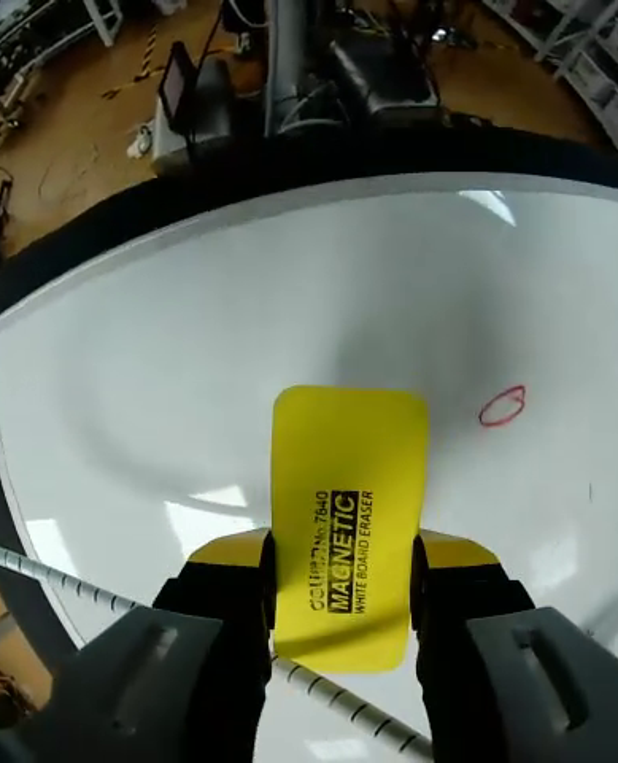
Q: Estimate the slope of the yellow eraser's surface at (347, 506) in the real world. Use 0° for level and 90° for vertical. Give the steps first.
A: Normal (right, down, forward): [-0.07, -0.17, -0.98]
Up: [-0.03, -0.04, -1.00]
Result: 8°
